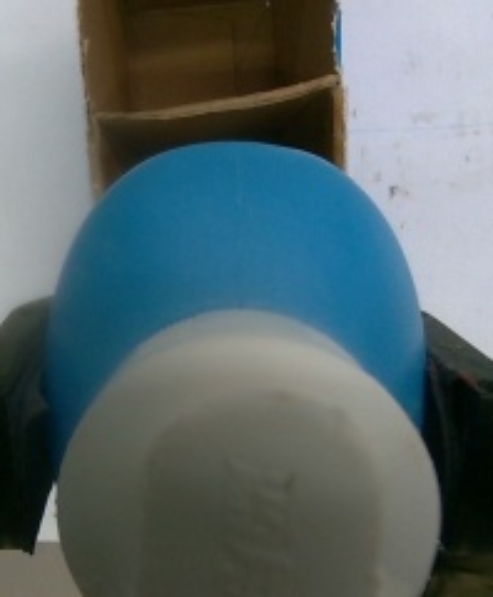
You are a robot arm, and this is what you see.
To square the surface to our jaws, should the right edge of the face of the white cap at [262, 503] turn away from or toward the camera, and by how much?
turn it away from the camera by 4°
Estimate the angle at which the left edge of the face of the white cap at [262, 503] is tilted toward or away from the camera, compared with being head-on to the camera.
toward by 6°
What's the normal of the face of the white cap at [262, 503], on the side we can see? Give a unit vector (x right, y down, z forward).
(0.08, -0.01, -1.00)
